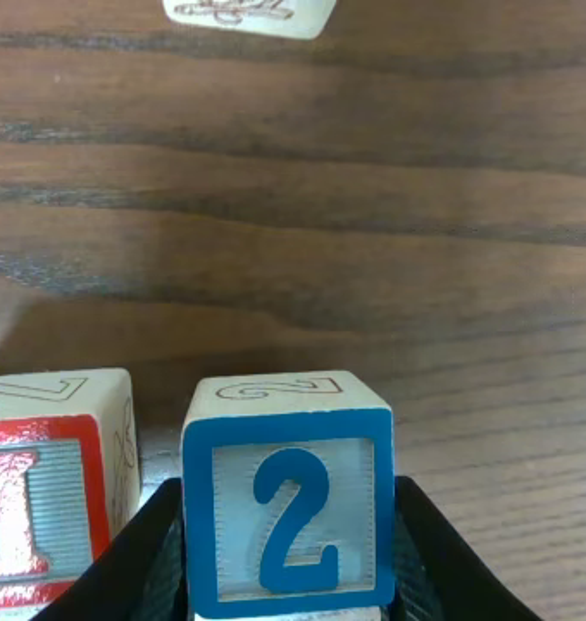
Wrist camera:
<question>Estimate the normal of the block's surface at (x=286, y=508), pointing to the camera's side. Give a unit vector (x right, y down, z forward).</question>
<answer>[0.11, 0.00, -0.99]</answer>
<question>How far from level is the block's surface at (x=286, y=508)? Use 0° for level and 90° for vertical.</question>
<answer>7 degrees</answer>
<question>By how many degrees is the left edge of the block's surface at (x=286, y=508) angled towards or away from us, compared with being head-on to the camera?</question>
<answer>6 degrees towards</answer>
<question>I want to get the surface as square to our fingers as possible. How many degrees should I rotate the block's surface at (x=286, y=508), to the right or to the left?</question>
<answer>Turn it 6 degrees left</answer>
